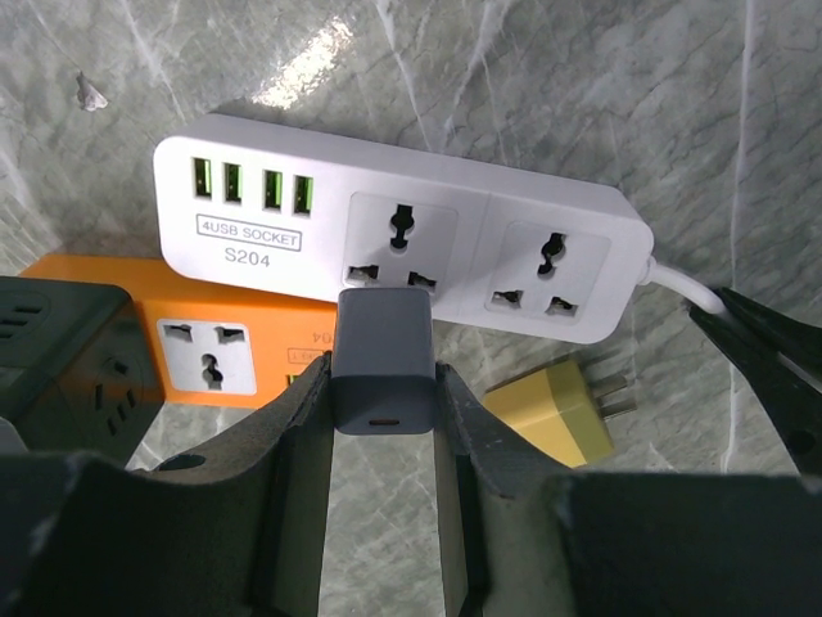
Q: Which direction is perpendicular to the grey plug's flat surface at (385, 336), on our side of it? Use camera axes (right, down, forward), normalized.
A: [0.07, -0.70, -0.71]
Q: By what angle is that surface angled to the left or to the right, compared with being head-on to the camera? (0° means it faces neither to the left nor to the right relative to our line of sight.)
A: Right by 3°
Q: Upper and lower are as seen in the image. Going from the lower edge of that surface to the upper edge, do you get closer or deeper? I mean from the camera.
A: Deeper
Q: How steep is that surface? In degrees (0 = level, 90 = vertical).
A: 76°
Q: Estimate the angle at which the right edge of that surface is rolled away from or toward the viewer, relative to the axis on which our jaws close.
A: Away by 4°
